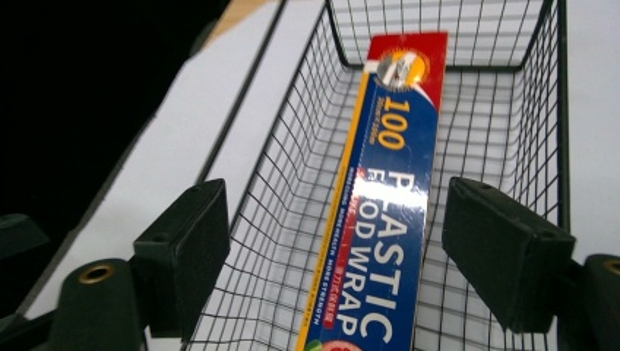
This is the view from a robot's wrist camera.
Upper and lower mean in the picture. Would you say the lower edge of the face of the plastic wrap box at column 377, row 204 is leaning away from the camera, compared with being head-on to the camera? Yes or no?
no
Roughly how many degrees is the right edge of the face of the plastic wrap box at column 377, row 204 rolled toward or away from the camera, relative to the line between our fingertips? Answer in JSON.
{"direction": "toward", "degrees": 16}
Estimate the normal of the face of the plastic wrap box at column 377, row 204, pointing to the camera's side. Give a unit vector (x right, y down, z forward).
x=-0.26, y=-0.45, z=-0.85
